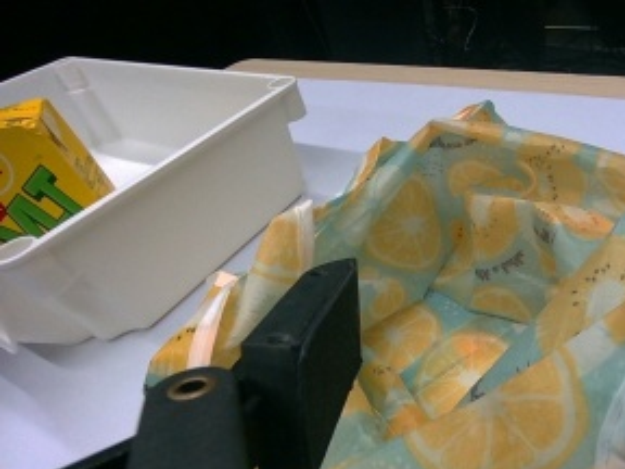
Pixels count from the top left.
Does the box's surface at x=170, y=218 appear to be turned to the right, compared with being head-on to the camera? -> yes
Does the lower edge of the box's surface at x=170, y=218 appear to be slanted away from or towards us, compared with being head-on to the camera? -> away from us
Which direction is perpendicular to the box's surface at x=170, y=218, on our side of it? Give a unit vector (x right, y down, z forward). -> [0.75, 0.31, -0.58]
